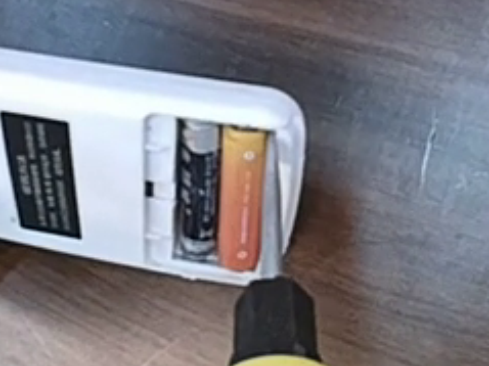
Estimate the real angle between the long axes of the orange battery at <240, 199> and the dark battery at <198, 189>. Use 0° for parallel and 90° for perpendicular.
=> 2 degrees.
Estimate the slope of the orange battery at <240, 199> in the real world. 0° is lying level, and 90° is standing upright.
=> 38 degrees.
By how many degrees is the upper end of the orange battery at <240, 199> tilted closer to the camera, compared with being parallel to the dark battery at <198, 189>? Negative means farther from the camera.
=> 0
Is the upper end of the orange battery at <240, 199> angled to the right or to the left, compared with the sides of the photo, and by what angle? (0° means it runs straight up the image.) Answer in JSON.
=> {"direction": "right", "degrees": 3}
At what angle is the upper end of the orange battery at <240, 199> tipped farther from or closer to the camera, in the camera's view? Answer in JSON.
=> {"direction": "closer", "degrees": 40}
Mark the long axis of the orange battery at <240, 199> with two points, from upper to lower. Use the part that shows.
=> <244, 128> and <236, 270>
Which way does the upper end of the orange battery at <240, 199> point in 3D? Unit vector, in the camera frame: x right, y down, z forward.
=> (0.05, -0.78, -0.62)
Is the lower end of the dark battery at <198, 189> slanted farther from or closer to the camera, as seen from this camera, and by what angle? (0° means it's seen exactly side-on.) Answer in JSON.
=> {"direction": "farther", "degrees": 40}
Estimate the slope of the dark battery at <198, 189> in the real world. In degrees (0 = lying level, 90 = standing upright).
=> 38 degrees.
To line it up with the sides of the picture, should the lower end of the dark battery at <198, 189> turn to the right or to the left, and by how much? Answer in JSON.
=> {"turn": "right", "degrees": 3}
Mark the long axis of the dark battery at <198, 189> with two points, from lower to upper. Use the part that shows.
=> <195, 258> and <201, 120>
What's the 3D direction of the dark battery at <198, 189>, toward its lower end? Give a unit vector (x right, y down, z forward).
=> (-0.08, 0.78, 0.62)
